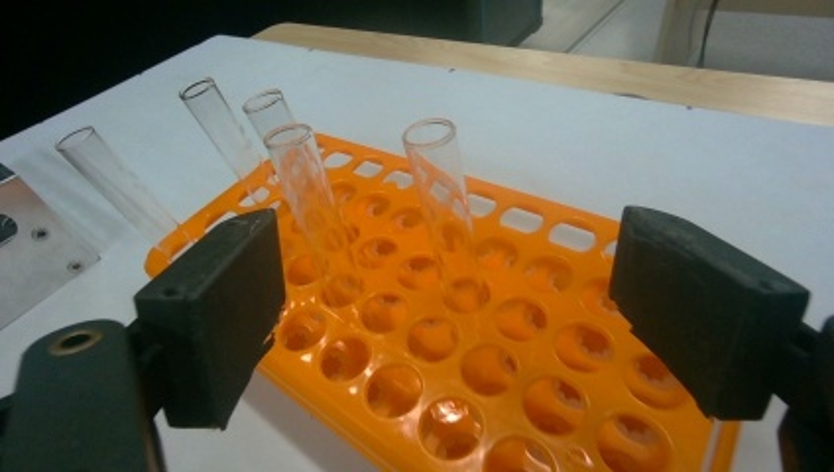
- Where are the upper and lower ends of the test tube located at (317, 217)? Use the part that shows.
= (284, 125) and (348, 304)
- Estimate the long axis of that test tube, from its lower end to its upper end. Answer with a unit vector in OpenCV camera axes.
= (-0.08, -0.68, -0.73)
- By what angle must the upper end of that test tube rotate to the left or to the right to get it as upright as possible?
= Turn it left by 3°
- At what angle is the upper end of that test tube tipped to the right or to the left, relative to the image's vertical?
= Left by 20°
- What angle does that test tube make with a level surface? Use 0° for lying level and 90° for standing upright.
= 85°
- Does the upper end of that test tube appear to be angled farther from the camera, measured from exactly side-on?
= Nope
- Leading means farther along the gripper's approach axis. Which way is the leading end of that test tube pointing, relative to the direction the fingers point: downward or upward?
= Down
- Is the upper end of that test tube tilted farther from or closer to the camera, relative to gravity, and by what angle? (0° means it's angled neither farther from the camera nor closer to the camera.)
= Closer by 3°
